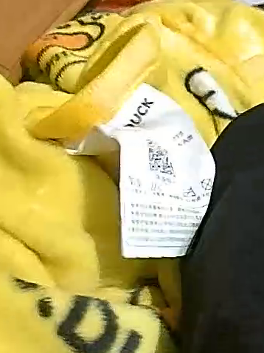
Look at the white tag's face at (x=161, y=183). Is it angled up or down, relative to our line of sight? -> up
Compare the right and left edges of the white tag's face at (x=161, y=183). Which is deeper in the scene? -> the right edge
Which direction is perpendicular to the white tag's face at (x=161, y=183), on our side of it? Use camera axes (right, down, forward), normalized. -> [0.48, -0.40, -0.78]
